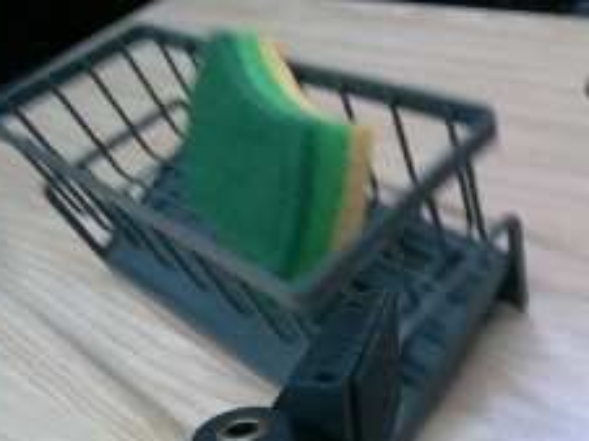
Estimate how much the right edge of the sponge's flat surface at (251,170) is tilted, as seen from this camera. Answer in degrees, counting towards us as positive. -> 64
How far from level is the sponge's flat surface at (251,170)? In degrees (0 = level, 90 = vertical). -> 53°.
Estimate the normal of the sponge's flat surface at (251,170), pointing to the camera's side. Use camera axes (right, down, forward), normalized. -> (-0.87, 0.00, -0.50)
